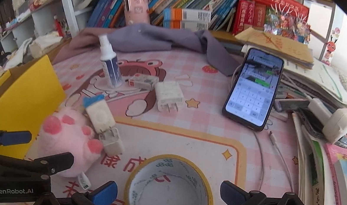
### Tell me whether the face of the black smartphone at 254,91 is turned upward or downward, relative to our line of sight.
up

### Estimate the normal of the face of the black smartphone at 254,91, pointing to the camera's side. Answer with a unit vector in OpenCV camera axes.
(-0.35, -0.39, -0.85)

